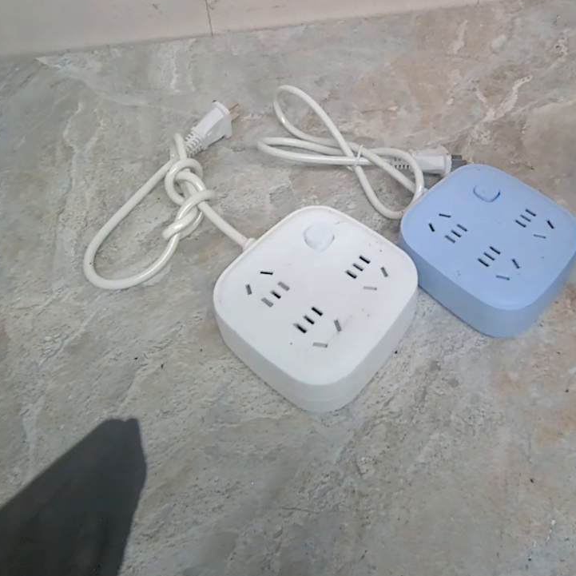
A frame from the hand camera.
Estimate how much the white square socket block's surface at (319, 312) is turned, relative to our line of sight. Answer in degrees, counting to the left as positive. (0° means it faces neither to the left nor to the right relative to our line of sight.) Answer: 4
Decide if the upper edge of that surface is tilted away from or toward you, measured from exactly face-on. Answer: away
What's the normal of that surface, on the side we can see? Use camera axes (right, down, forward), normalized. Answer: (-0.09, -0.60, -0.79)
